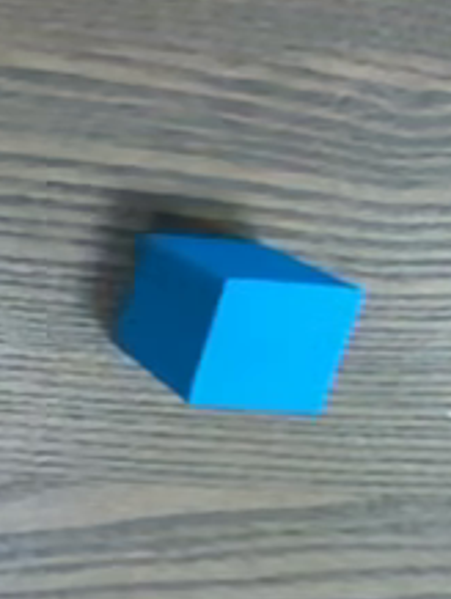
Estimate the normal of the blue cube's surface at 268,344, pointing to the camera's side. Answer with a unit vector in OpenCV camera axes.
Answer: x=0.52, y=0.35, z=-0.78
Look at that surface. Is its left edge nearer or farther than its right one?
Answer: nearer
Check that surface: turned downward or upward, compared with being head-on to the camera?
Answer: down
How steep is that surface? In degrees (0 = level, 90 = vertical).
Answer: 2 degrees
